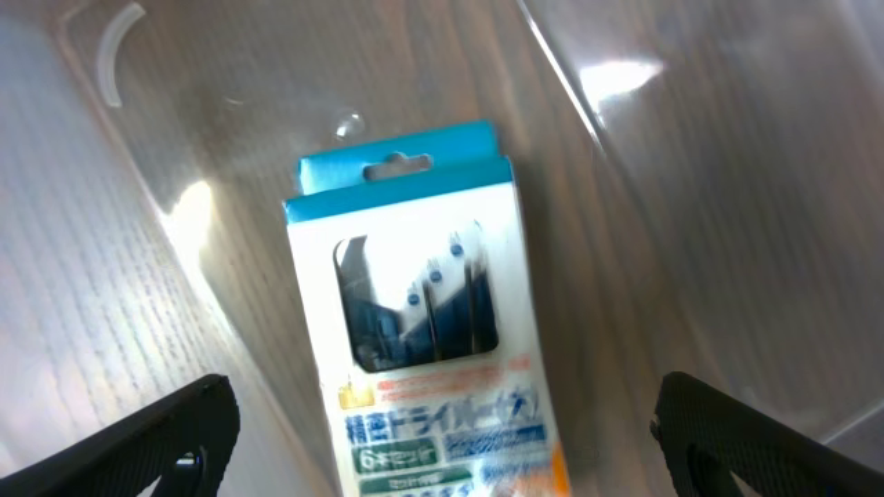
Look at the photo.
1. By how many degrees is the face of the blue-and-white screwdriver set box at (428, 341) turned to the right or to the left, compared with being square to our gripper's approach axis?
2° to the right.
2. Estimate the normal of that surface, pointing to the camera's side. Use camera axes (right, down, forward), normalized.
x=0.04, y=0.02, z=-1.00
